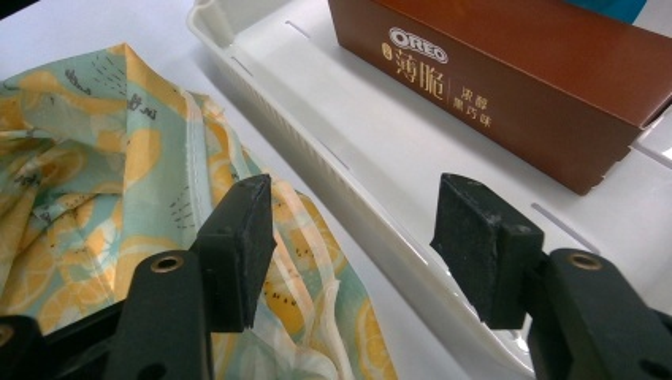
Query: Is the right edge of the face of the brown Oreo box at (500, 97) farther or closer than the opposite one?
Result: Closer
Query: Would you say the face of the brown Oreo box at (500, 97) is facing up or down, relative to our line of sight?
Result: Down
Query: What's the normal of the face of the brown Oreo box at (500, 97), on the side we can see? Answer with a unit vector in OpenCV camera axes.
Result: (-0.74, 0.64, -0.19)
